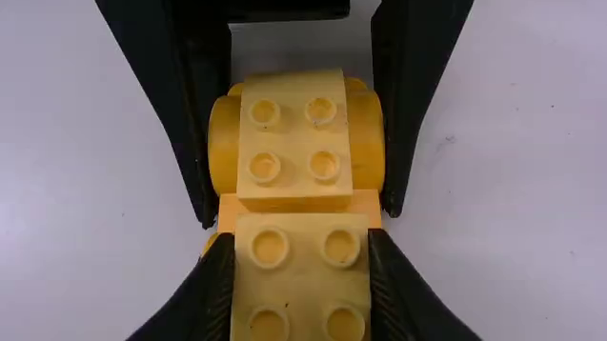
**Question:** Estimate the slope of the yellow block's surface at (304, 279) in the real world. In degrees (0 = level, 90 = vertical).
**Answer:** 6°

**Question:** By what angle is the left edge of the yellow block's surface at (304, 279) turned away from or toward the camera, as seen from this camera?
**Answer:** 0°

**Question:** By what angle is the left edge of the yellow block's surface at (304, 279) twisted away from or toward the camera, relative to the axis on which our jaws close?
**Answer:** toward by 1°

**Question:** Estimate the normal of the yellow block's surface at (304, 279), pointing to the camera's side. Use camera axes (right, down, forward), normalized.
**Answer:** x=0.00, y=-0.20, z=-0.98

